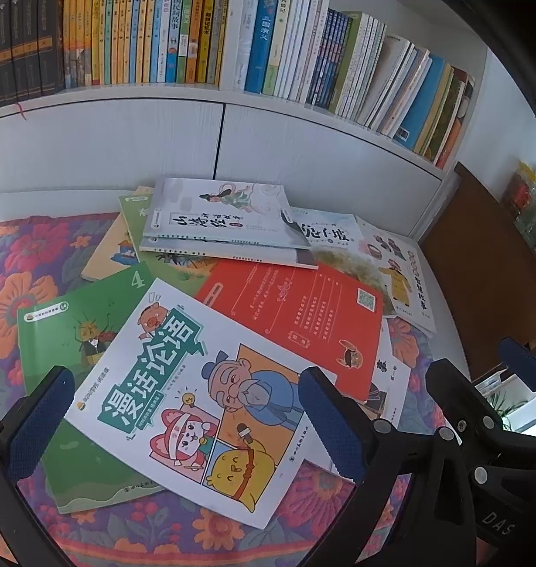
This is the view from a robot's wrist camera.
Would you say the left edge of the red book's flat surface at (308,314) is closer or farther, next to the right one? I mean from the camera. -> closer
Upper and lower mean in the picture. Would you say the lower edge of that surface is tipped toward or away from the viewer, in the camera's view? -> toward
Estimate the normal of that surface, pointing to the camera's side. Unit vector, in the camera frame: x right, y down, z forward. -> x=0.30, y=-0.57, z=-0.76
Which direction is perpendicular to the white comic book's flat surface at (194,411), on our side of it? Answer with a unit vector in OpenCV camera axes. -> x=0.28, y=-0.52, z=-0.81
